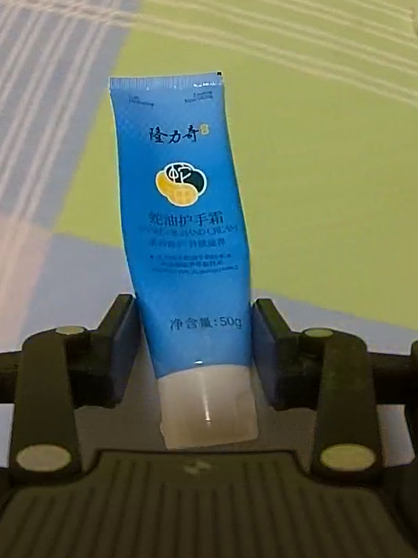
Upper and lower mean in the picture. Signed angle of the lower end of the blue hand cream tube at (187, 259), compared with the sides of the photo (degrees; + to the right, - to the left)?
7
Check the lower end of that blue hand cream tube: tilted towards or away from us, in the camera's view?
Towards
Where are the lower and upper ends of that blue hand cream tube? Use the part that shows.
(209, 445) and (165, 71)
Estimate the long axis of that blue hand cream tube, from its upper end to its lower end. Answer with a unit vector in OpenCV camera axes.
[0.12, 0.97, -0.20]
